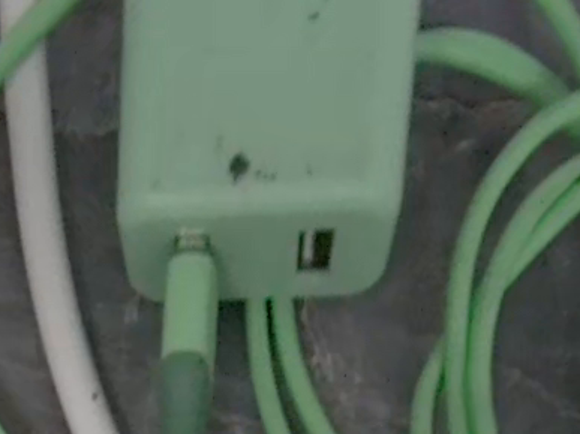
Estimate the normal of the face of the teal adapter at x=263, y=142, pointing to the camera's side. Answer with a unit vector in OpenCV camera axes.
[0.05, -0.44, -0.90]

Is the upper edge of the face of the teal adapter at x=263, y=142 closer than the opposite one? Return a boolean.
false

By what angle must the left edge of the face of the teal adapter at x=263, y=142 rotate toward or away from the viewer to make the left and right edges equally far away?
turn it away from the viewer by 2 degrees

